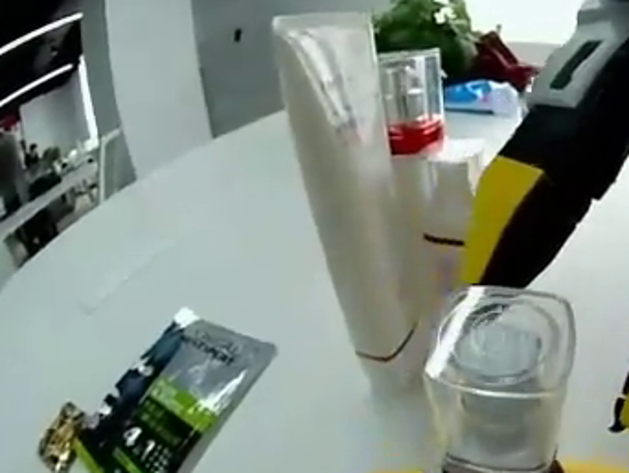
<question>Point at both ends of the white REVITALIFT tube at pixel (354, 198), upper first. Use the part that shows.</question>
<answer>(324, 6) and (404, 389)</answer>
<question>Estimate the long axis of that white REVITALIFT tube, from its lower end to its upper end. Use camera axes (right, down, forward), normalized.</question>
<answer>x=-0.27, y=-0.88, z=-0.38</answer>
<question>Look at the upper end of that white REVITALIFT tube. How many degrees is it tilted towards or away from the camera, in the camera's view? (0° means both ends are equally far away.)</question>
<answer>towards the camera by 24 deg</answer>
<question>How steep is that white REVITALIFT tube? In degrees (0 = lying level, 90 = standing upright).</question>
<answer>86 deg</answer>
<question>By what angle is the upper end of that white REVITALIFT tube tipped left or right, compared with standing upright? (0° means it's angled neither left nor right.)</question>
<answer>left by 1 deg</answer>
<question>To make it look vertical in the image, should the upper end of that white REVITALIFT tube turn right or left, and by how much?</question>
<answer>turn it right by 12 deg</answer>
